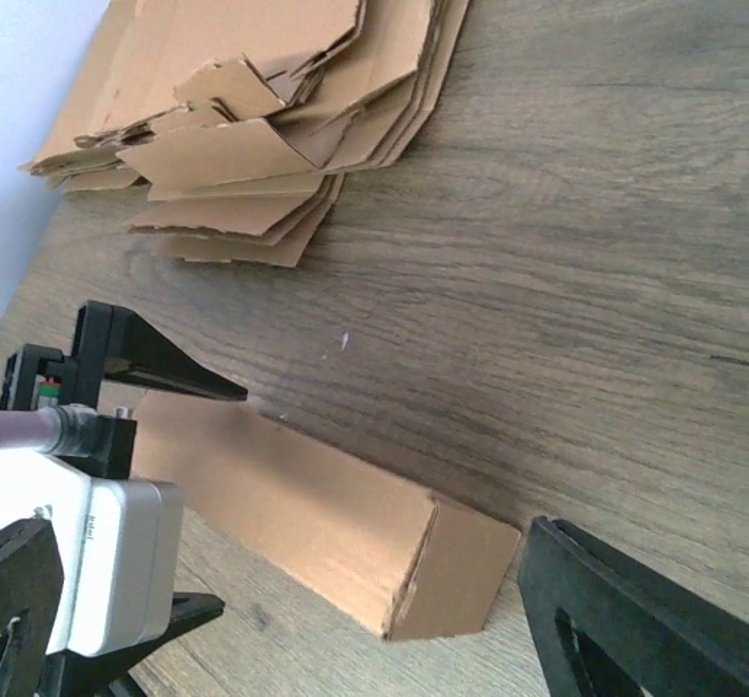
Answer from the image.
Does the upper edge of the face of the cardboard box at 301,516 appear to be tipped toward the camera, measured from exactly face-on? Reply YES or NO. NO
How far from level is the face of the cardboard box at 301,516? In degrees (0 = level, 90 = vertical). 3 degrees
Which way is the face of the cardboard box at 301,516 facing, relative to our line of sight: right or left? Left
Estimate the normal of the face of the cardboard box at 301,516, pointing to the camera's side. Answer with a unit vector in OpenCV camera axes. x=-0.45, y=-0.39, z=-0.80
